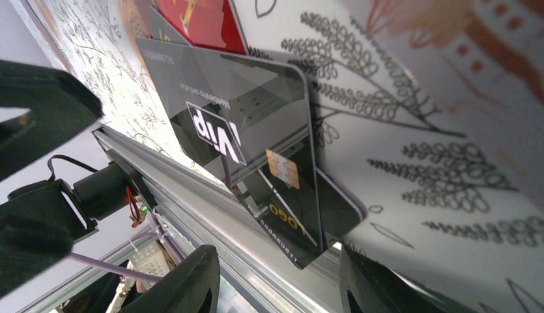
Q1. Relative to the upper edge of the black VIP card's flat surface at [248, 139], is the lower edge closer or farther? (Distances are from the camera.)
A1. Farther

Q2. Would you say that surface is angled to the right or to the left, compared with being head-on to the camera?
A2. Left

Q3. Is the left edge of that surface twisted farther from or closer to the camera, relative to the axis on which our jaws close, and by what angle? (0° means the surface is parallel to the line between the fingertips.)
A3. Farther by 45°

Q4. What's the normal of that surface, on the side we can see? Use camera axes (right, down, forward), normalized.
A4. x=-0.73, y=0.48, z=-0.49

